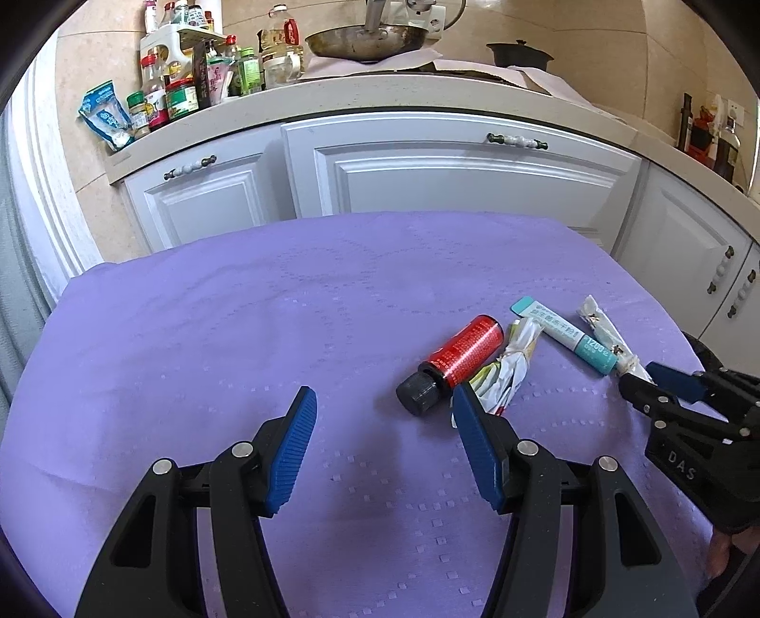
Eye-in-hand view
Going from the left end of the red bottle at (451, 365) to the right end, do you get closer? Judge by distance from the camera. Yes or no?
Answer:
no
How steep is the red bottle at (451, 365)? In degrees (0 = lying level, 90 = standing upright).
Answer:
7 degrees
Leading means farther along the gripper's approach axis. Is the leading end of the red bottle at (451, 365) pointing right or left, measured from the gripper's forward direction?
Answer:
right
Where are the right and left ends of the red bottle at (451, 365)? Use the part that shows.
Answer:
(496, 321) and (405, 407)
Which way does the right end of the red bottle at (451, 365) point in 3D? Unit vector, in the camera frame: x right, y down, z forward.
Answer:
[0.76, -0.55, 0.36]
